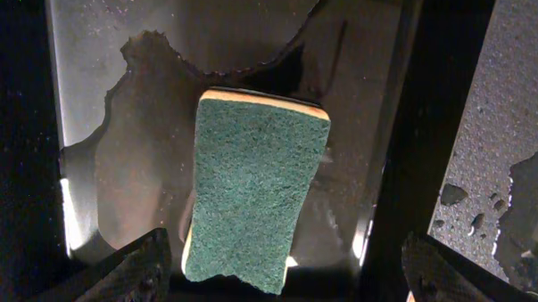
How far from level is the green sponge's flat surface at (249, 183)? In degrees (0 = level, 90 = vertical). 2°
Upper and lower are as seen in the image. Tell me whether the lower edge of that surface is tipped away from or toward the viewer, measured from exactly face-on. away from the viewer
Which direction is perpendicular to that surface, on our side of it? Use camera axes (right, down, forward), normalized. (0.03, 0.33, -0.94)
